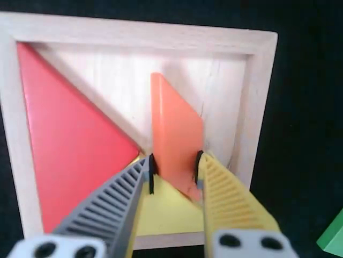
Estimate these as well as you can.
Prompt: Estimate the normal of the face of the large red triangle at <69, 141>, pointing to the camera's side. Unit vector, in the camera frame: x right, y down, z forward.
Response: x=0.17, y=0.33, z=-0.93

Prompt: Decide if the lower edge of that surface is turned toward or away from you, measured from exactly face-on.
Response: Away from me.

